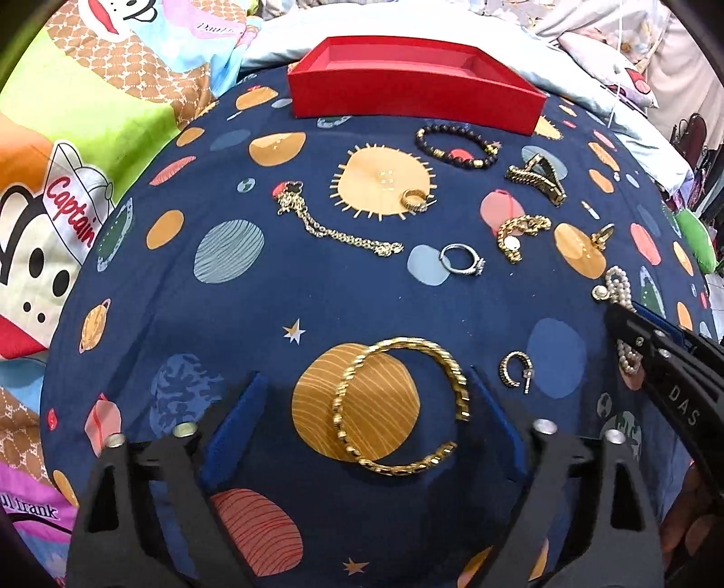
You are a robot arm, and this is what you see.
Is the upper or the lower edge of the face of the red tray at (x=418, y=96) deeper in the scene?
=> Lower
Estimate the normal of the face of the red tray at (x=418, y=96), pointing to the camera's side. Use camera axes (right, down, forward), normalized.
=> x=-0.02, y=0.89, z=-0.45
